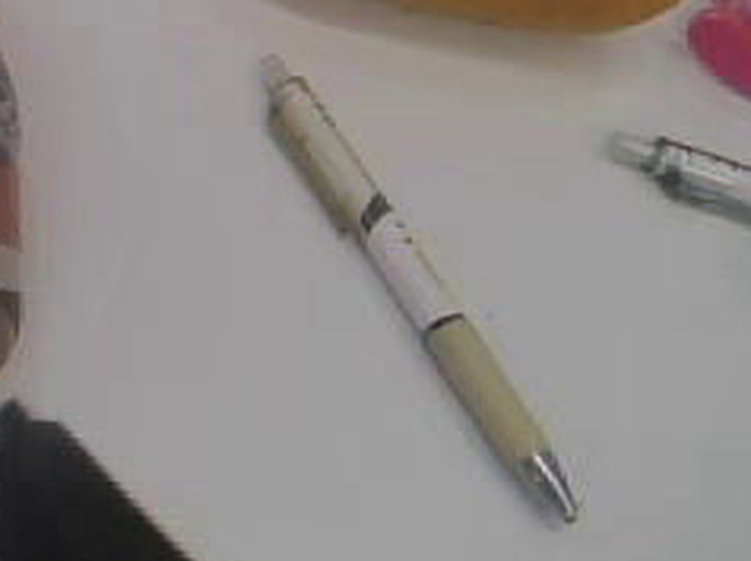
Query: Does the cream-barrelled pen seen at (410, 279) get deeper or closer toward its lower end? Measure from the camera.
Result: Closer
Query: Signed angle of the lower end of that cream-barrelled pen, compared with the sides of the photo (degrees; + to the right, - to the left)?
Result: 34
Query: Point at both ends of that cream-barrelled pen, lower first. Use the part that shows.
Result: (573, 520) and (263, 61)
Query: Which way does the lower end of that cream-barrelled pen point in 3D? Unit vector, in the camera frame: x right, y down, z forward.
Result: (0.48, 0.80, -0.37)
